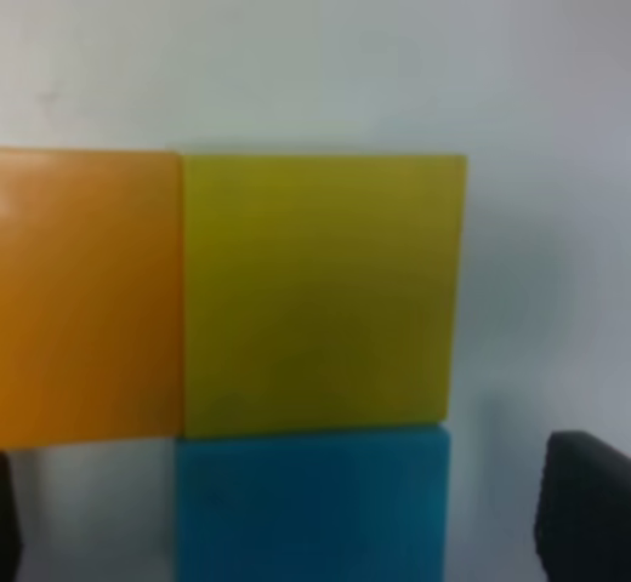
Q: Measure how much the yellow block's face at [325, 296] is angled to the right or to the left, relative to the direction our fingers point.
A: Right by 9 degrees
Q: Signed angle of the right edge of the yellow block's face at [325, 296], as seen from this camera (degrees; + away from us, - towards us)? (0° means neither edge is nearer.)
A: 17
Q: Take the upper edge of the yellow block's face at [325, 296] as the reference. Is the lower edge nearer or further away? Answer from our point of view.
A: Further away
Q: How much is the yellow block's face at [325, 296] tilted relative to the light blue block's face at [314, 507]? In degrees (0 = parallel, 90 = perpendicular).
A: 1 degree
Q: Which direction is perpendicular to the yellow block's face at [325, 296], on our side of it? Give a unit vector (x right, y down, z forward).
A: [0.28, 0.15, -0.95]
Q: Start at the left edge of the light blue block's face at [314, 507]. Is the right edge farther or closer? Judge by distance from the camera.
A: Farther
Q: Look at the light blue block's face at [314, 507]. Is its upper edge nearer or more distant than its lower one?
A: Nearer
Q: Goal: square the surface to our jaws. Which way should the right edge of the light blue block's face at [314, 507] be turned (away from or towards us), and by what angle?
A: Turn it towards us by 9 degrees
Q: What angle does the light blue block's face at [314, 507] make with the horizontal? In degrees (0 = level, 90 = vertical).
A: 2 degrees
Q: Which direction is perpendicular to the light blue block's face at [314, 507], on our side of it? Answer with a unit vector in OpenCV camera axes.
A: [0.27, 0.16, -0.95]
